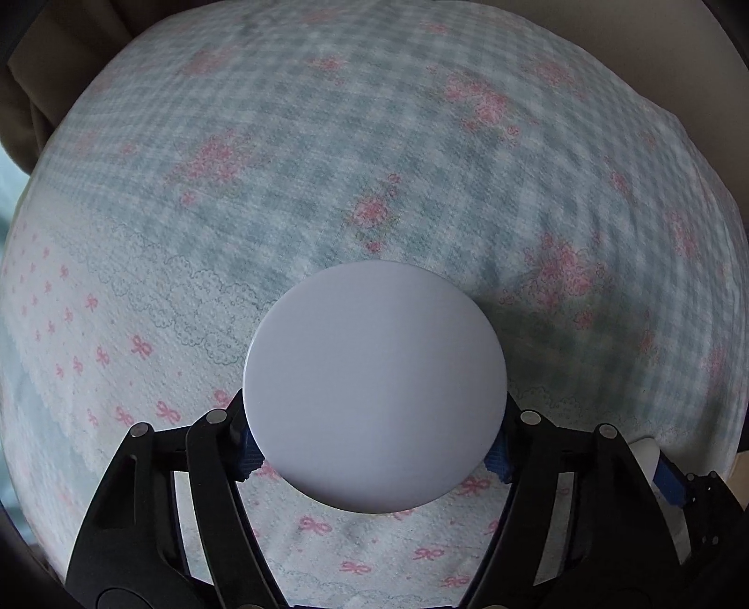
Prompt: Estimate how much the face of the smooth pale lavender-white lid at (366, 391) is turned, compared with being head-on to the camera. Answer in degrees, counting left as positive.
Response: 2

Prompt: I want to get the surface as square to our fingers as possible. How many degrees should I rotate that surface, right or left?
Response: Turn it right by 1°.

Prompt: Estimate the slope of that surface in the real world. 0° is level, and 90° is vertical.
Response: 6°.

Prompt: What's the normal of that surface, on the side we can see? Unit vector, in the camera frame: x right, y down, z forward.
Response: [-0.01, -0.20, -0.98]

